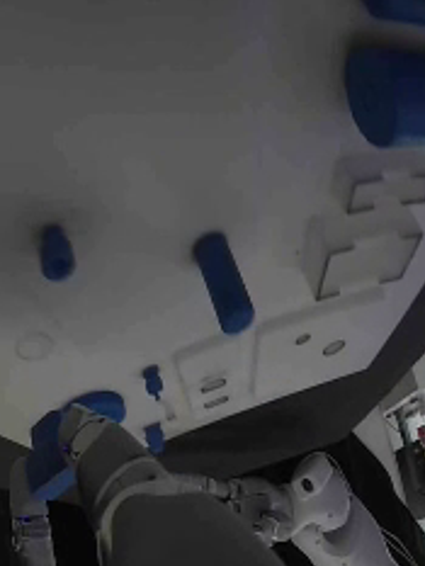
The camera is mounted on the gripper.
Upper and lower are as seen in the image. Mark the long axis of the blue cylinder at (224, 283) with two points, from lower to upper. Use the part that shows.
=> (241, 331) and (205, 235)
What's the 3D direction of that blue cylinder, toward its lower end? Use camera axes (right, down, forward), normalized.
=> (0.34, 0.79, -0.50)
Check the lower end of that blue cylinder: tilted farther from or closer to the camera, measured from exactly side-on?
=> Closer
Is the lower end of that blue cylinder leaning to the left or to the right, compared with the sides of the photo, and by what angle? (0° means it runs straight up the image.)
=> 21 degrees right
